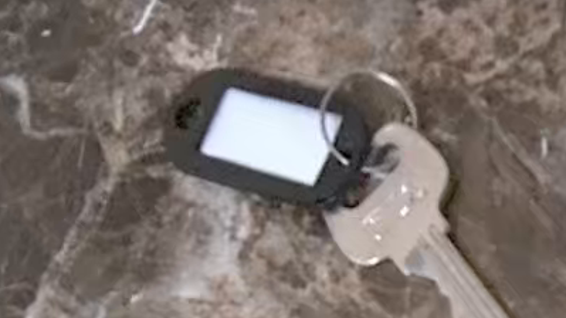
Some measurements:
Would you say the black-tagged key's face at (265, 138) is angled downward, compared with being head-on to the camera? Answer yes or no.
No

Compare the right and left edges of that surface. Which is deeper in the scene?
The left edge

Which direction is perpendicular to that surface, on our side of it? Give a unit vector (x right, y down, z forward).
x=-0.56, y=-0.52, z=-0.64

